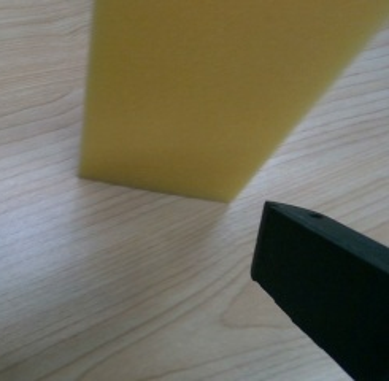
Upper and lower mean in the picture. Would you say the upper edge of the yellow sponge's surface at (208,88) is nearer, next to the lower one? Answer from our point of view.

Yes

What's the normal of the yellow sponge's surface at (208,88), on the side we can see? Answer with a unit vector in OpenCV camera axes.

[0.00, 0.83, -0.55]

